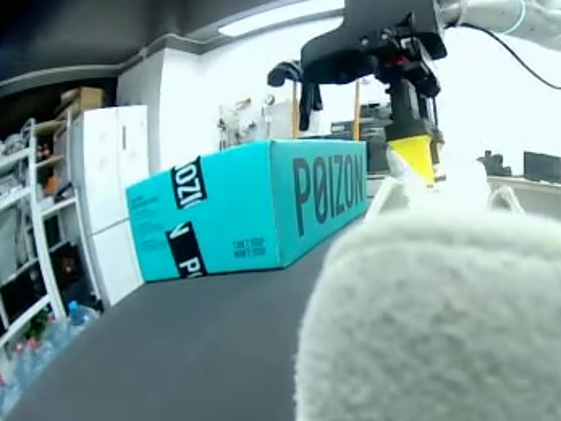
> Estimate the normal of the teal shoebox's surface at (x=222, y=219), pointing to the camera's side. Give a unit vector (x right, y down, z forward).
x=-0.45, y=0.19, z=-0.87
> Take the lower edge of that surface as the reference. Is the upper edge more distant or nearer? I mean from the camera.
Nearer.
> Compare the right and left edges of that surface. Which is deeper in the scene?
Left.
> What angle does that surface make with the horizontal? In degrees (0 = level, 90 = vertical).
89 deg.
